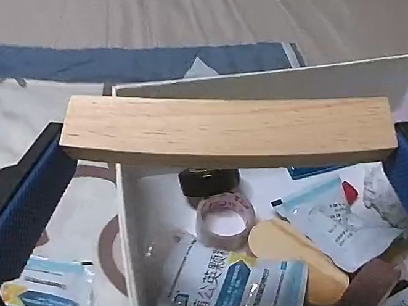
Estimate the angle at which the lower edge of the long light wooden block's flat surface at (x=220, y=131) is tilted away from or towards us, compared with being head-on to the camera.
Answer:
23° towards us
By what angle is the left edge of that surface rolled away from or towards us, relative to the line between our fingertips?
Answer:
1° away from us
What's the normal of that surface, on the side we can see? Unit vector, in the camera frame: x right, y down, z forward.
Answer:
x=-0.05, y=-0.34, z=-0.94
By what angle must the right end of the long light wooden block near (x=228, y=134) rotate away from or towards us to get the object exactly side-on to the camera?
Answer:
0°
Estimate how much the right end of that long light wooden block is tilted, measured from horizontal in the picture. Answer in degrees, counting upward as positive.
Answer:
-1
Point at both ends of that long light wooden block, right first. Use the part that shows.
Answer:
(x=395, y=129) and (x=61, y=124)
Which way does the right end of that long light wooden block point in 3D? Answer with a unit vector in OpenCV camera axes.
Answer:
x=1.00, y=0.03, z=-0.06
